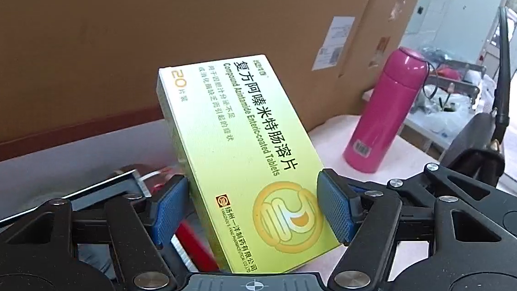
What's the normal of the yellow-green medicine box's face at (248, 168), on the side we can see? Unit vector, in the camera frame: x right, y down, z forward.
x=0.27, y=-0.41, z=-0.87
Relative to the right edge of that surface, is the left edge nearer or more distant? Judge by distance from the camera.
Nearer
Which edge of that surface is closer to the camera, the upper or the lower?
The lower edge
